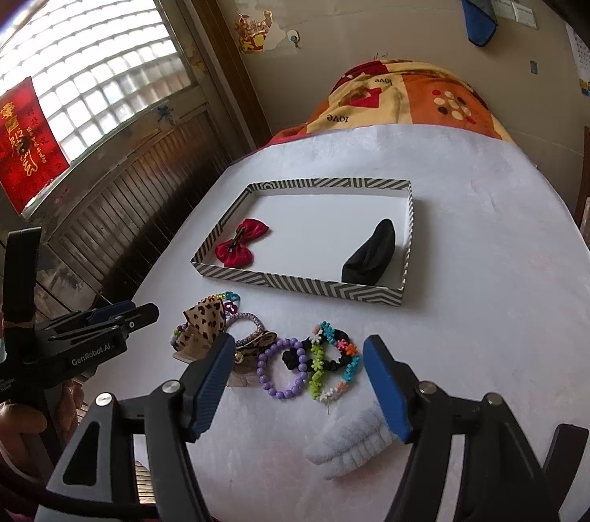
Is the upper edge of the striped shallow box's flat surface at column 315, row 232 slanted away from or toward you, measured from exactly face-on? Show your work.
Normal (right, down, forward): x=-0.27, y=-0.64, z=-0.72
Result: away

